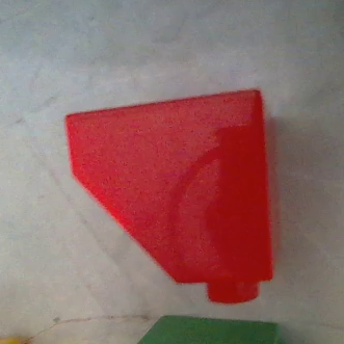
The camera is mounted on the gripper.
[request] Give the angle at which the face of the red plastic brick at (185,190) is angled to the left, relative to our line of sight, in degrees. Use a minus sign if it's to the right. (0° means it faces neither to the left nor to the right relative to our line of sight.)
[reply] 16
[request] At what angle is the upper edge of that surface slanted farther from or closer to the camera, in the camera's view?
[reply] closer to the camera by 4 deg
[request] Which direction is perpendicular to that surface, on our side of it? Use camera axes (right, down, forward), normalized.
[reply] (-0.30, 0.02, -0.95)
